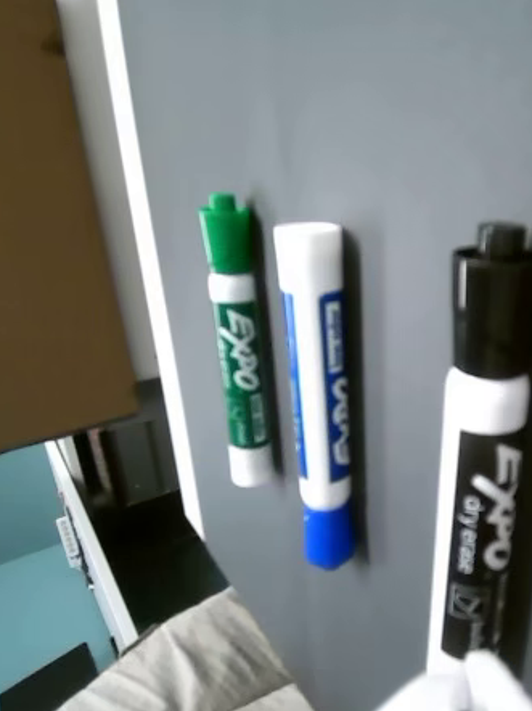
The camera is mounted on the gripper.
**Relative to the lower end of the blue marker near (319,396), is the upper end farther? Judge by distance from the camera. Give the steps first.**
Ends: upper (308,222); lower (329,569)
Axis, lower to upper (right, down, forward): (-0.08, -0.94, -0.33)
Result: no

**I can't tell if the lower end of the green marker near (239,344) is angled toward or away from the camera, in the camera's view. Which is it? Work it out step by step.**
Ends: lower (255,486); upper (222,193)
Axis, upper to lower (right, down, forward): (0.08, 0.94, 0.34)
Result: away

